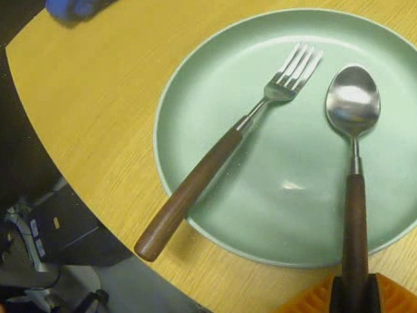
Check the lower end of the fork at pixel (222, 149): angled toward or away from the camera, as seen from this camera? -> Toward.
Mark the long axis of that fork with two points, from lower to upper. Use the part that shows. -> (142, 257) and (319, 51)
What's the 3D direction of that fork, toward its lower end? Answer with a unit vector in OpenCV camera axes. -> [-0.57, 0.73, -0.37]
